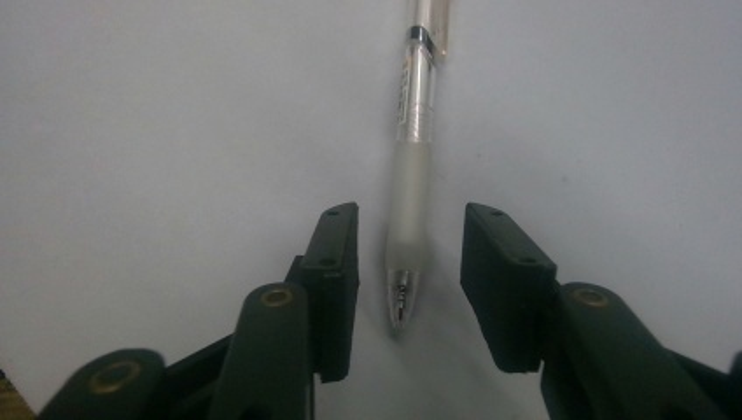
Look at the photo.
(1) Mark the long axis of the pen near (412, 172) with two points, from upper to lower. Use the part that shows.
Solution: (426, 0) and (399, 330)
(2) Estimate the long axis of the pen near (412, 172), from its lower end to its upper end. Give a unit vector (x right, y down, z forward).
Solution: (0.10, -0.97, 0.21)
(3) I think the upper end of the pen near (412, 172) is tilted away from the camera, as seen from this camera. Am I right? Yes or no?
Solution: yes
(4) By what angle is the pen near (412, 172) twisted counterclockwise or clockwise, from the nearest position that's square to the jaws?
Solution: 6 degrees clockwise
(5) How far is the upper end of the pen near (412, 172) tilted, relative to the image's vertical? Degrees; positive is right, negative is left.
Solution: 5
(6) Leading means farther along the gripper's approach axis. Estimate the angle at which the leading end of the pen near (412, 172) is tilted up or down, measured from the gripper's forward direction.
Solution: 60 degrees up
